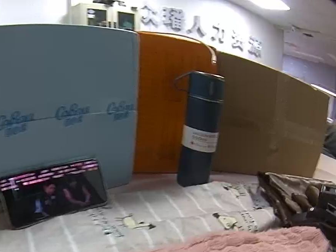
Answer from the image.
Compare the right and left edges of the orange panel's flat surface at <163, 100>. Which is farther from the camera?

the right edge

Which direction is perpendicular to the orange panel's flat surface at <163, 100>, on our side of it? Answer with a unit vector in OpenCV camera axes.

[0.39, 0.20, -0.90]

